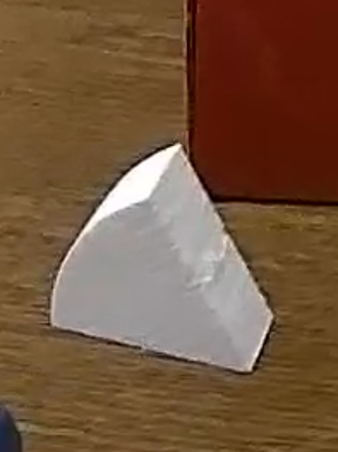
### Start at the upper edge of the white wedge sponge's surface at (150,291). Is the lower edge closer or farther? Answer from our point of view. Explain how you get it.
Normal (right, down, forward): [-0.30, 0.52, -0.80]
Result: farther

